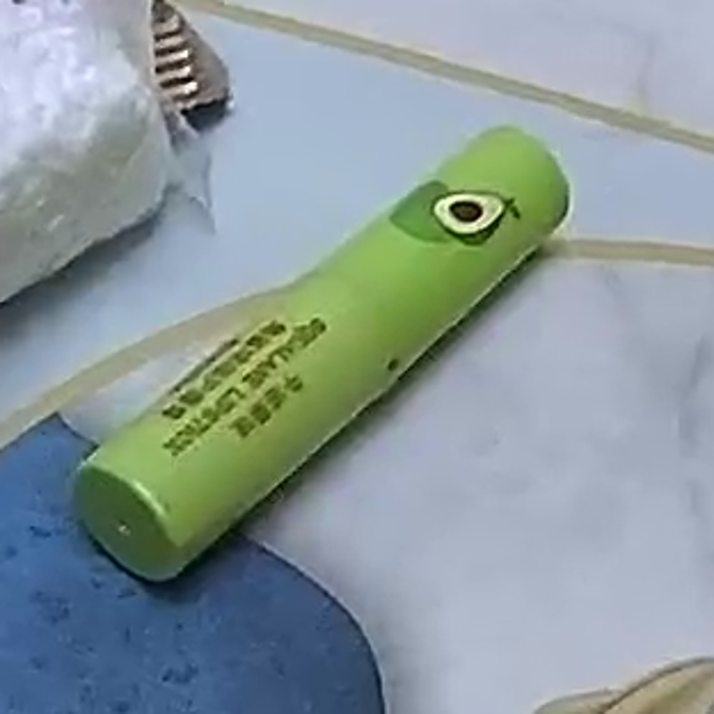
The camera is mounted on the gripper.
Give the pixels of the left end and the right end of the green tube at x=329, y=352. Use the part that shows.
x=104, y=553 and x=550, y=149
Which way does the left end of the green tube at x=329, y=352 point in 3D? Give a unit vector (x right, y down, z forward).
x=-0.60, y=0.55, z=-0.58
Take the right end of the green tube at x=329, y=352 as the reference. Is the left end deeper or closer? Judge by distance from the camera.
Closer
